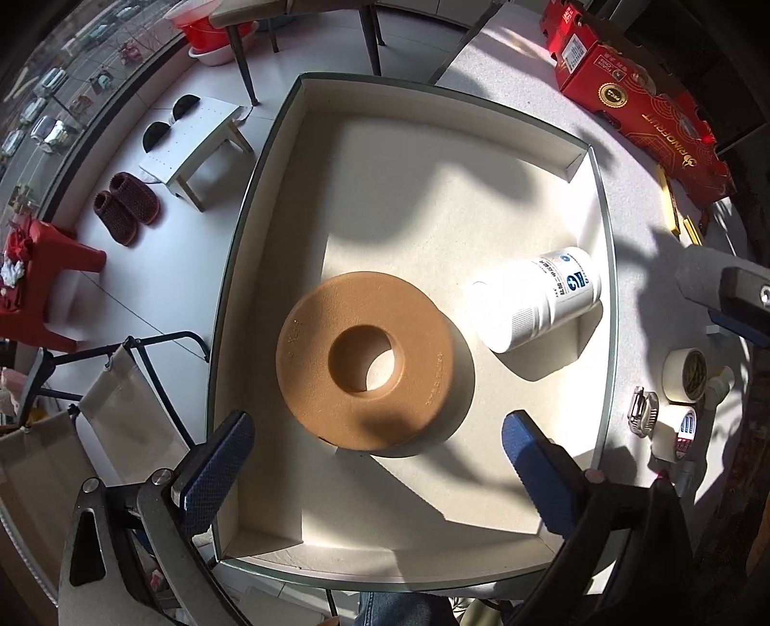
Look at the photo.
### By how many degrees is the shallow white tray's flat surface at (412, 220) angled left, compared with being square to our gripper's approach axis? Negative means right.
-3

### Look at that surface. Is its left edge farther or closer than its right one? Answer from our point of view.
closer

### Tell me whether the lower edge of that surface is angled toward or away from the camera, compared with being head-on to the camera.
toward the camera

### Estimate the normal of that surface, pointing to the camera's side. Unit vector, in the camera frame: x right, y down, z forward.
x=0.09, y=-0.13, z=-0.99

